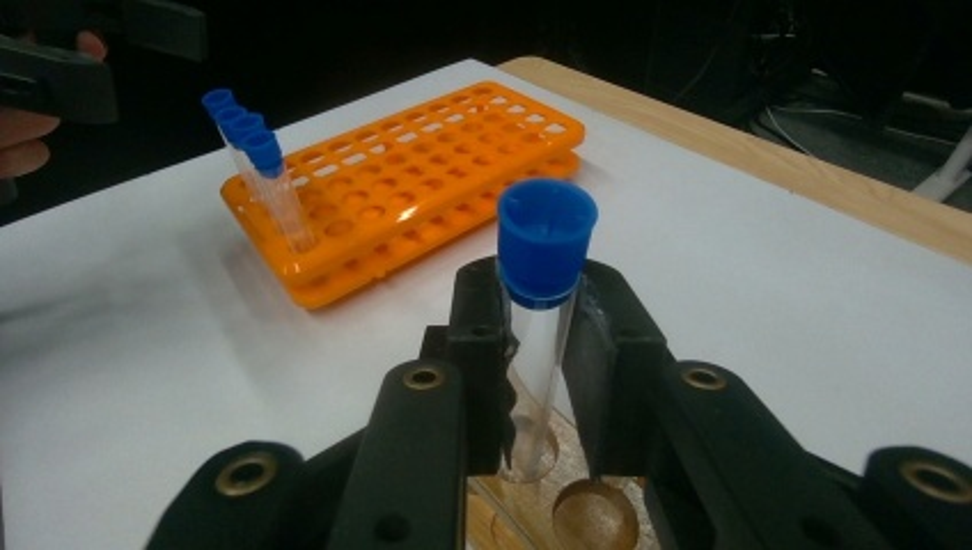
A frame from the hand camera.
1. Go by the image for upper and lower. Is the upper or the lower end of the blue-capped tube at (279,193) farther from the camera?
The lower end
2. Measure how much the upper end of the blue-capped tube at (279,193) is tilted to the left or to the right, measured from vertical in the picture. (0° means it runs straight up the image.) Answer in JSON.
{"direction": "left", "degrees": 22}
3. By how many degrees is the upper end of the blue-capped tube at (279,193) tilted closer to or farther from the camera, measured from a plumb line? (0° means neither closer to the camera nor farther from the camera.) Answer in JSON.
{"direction": "closer", "degrees": 6}
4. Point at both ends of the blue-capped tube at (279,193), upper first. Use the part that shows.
(254,132) and (303,251)
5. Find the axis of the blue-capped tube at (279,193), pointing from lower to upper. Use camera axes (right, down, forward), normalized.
(-0.01, -0.66, -0.76)
